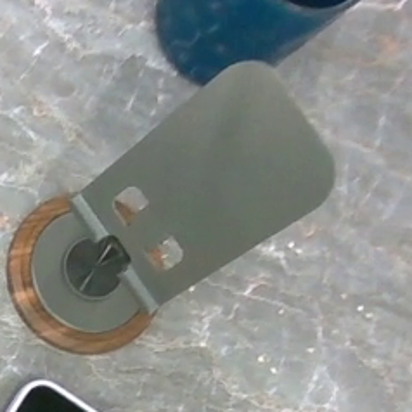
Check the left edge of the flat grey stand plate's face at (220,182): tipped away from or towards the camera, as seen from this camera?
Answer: Away
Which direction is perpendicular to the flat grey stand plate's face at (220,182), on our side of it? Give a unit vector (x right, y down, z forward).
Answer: [-0.27, 0.20, -0.94]
